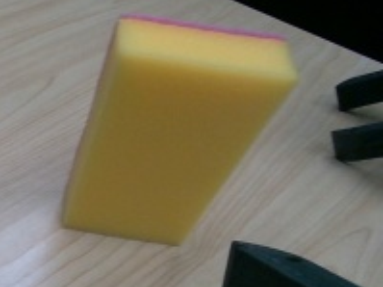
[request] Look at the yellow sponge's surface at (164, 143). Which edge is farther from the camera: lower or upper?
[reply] lower
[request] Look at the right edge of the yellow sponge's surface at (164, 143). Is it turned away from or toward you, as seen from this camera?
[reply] away
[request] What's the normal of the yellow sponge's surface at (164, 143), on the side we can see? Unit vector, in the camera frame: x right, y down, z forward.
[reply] (0.16, 0.63, -0.76)
